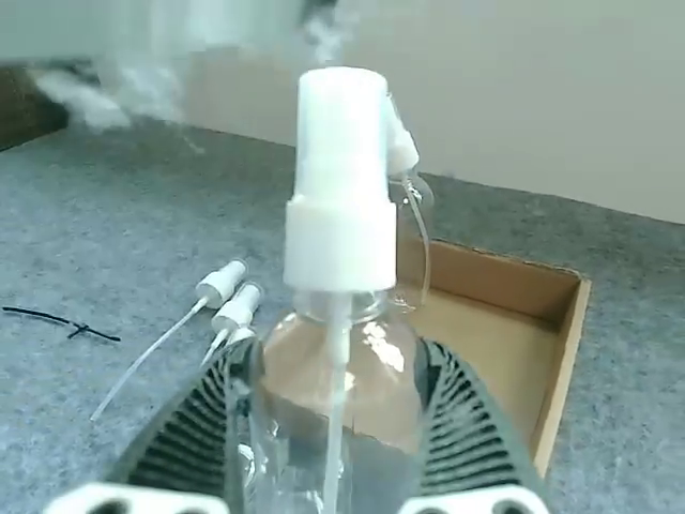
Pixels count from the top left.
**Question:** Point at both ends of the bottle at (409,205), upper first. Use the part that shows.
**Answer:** (395,94) and (422,310)

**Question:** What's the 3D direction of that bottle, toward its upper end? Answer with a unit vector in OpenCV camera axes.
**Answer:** (-0.19, -0.76, -0.62)

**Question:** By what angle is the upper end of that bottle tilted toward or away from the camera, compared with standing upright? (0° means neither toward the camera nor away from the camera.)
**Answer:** 3° toward

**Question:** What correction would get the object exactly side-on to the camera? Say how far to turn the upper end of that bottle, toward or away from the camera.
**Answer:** turn it 36° away from the camera

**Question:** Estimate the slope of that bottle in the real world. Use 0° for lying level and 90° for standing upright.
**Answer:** 82°

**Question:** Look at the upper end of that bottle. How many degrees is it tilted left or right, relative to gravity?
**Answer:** 7° left

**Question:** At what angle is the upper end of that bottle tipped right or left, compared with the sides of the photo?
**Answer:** 7° left

